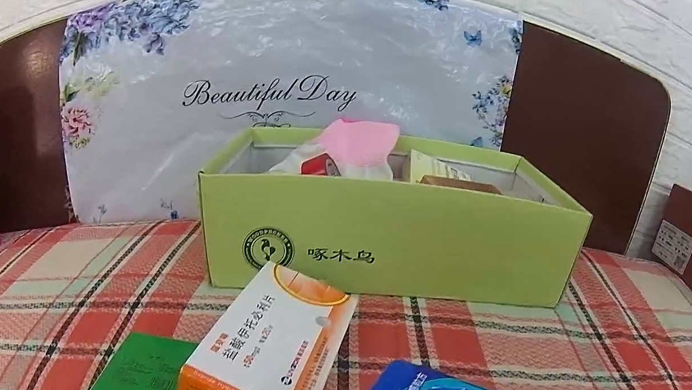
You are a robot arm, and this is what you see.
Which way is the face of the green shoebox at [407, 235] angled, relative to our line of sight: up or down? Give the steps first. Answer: Normal (right, down, forward): (-0.01, 0.36, -0.93)
Result: Down.
